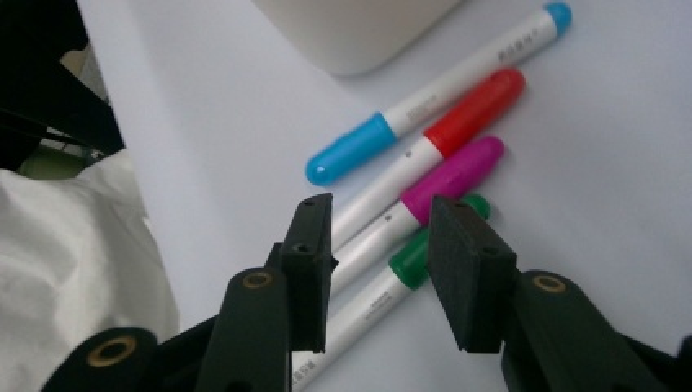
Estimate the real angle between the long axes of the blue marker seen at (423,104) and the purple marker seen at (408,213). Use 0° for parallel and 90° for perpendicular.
9°.

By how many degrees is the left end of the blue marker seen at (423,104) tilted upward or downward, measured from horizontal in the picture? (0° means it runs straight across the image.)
33° downward.

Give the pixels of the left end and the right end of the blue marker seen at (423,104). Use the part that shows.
(308,180) and (569,8)

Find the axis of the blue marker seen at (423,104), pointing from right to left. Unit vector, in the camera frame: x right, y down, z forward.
(-0.83, 0.52, 0.21)

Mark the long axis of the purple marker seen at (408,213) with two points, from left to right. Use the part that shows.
(324,284) and (497,138)

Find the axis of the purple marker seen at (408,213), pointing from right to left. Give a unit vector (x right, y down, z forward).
(-0.74, 0.65, 0.16)

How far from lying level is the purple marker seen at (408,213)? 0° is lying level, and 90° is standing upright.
1°.

